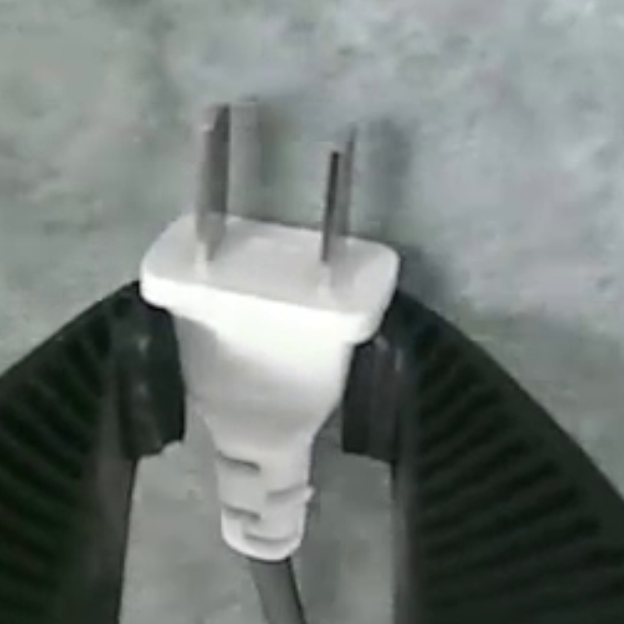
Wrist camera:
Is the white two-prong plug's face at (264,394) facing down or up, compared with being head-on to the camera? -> Down.
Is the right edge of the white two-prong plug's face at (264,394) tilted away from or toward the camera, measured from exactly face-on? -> Toward.
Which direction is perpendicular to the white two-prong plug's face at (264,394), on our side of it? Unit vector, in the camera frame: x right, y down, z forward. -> [-0.25, 0.63, -0.73]
